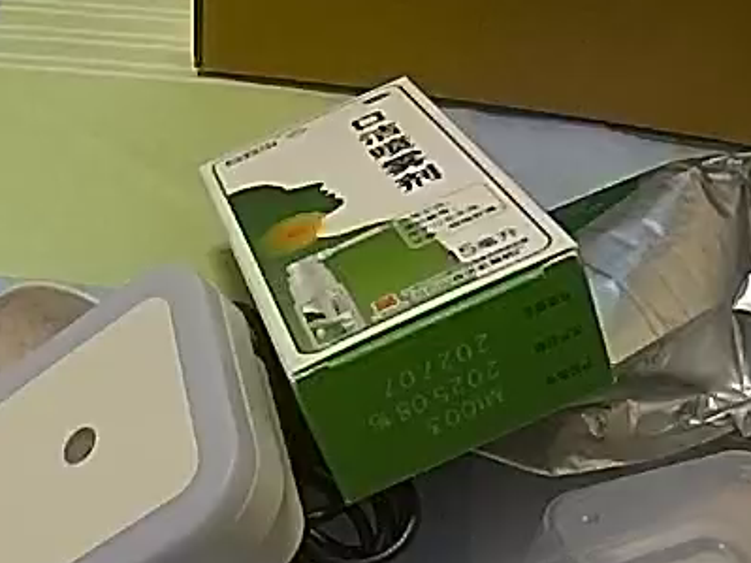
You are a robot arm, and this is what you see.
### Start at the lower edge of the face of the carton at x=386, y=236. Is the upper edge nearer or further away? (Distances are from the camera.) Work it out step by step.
Normal (right, down, forward): [-0.24, -0.80, -0.55]
Result: further away

